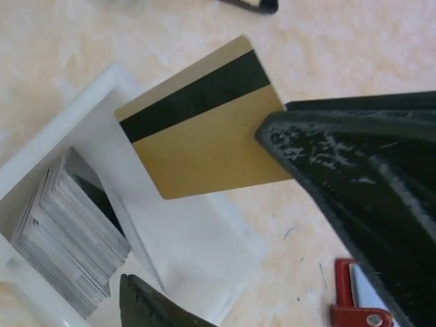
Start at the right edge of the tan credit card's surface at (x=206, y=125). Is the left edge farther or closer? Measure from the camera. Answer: Farther
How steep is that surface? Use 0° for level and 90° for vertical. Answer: 88°
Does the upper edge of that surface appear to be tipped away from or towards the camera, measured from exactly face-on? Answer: Towards
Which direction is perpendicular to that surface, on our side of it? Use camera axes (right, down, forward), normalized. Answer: x=-0.57, y=0.46, z=-0.68
